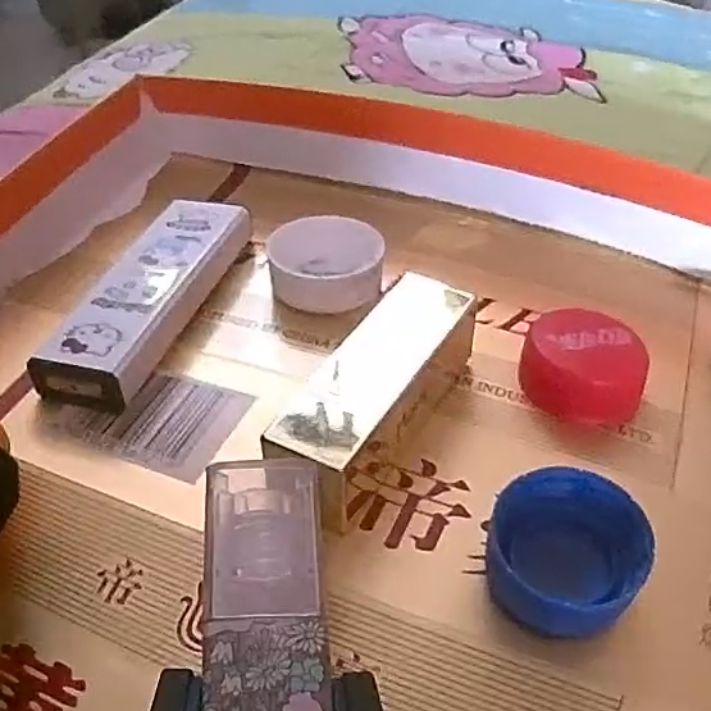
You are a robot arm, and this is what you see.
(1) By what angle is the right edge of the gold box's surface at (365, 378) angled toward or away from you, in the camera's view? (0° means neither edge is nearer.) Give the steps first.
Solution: Normal (right, down, forward): [0.03, -0.72, -0.69]
Result: Away by 3°.
